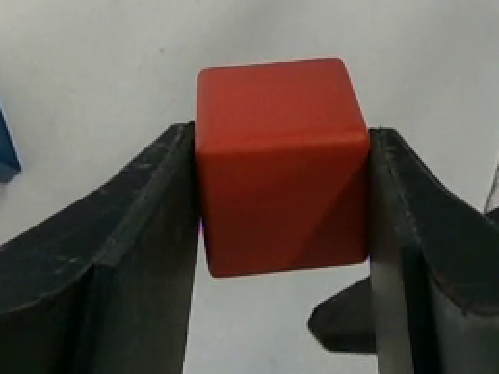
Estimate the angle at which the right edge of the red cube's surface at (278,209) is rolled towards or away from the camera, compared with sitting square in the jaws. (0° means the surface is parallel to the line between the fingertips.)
7 degrees away from the camera.
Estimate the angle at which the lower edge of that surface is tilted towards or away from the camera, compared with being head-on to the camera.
39 degrees away from the camera.
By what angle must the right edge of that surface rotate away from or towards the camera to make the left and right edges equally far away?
Turn it 6 degrees towards the camera.
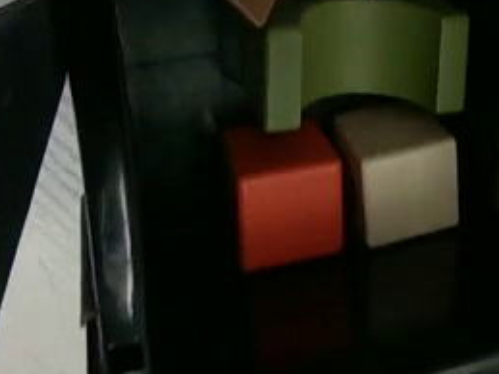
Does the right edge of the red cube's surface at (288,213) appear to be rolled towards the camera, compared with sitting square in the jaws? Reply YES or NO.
NO
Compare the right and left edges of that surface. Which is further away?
The right edge.
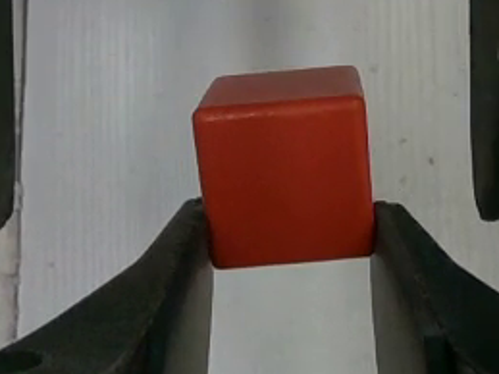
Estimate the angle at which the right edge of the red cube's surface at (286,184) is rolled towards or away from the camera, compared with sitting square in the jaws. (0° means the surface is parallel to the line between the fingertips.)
1 degree towards the camera.
